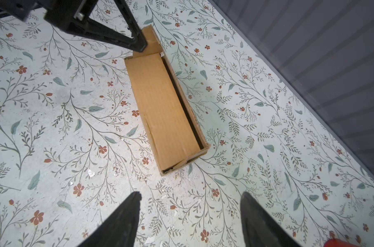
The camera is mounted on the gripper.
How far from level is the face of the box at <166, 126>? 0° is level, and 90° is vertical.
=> 7 degrees
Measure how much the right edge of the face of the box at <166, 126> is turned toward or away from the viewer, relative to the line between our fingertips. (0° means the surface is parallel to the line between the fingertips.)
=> away by 5 degrees
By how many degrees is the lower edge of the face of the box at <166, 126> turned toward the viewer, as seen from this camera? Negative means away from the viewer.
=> 21
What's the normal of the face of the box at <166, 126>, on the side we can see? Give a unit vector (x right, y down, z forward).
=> [0.06, -0.38, -0.92]
